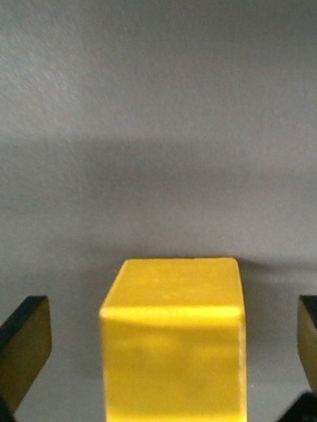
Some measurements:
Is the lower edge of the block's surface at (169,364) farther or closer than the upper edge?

farther

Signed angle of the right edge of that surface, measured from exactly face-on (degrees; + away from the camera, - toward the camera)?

-3

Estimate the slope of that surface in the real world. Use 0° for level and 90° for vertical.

2°

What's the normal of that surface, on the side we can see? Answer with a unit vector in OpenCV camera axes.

[-0.08, 0.20, -0.98]

